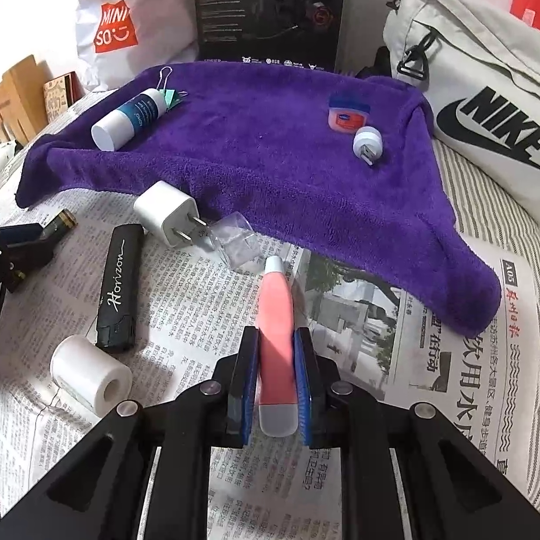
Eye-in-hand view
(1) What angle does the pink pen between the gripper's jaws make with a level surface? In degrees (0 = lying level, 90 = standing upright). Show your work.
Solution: Ends: upper (x=274, y=256); lower (x=279, y=436)
Axis, lower to upper (right, down, forward): [-0.01, -0.82, 0.57]
Up: [-0.02, -0.49, -0.87]
Result: 5 deg.
